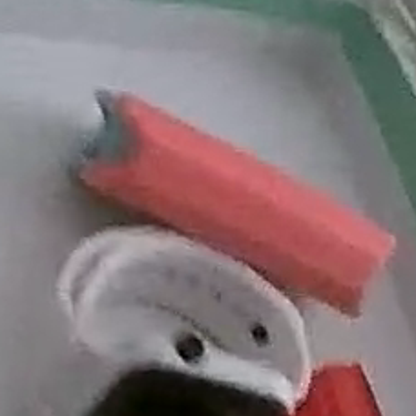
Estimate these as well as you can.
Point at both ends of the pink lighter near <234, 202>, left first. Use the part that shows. <87, 128> and <377, 282>
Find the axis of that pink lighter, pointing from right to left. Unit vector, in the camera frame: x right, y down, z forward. x=-0.84, y=-0.42, z=-0.34
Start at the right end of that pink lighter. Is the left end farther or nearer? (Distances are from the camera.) nearer
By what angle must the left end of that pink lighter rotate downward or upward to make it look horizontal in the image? turn it 28 deg downward
